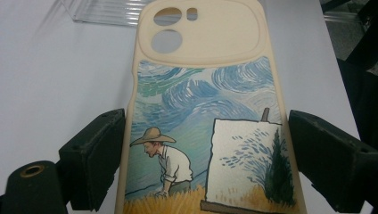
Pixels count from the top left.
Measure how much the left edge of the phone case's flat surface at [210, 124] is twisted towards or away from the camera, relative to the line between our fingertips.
1 deg towards
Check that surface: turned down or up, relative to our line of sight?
up
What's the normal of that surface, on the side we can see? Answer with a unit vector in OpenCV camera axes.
x=0.01, y=-0.43, z=-0.90
